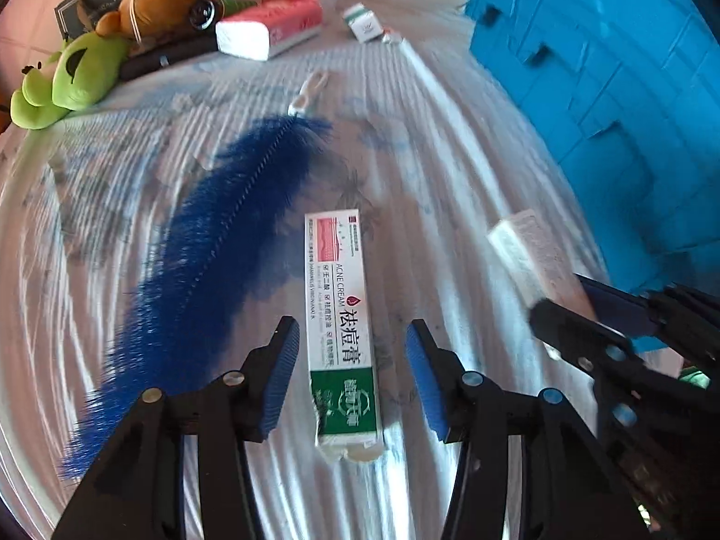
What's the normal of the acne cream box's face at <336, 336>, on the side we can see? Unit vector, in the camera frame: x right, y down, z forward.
x=0.04, y=-0.34, z=-0.94
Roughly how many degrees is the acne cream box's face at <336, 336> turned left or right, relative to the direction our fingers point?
0°
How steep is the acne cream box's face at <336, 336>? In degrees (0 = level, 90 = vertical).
7°
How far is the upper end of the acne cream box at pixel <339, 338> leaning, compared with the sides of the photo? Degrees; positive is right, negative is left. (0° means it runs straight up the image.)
-5
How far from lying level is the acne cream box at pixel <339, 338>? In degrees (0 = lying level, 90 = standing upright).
0°
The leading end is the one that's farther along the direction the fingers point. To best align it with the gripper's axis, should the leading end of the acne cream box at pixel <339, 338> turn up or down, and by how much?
Turn it 51° down
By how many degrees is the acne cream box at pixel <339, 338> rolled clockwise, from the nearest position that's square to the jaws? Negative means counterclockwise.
-7
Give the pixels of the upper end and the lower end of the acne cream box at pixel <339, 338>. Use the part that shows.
<329, 210> and <352, 463>
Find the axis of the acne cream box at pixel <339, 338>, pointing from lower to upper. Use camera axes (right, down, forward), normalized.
x=-0.10, y=-0.94, z=0.33
